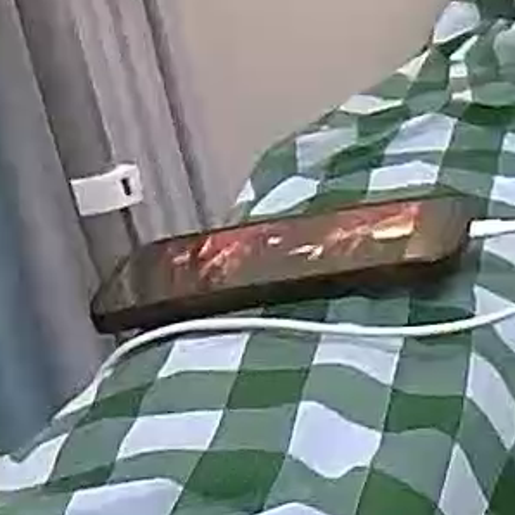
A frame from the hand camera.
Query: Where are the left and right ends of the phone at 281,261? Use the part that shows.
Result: 90,299 and 474,231
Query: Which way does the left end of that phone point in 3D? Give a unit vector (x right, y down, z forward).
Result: [-0.96, 0.15, 0.22]
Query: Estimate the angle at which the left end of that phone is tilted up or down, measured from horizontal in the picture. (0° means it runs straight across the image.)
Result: 10 degrees down
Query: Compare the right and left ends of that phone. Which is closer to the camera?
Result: right
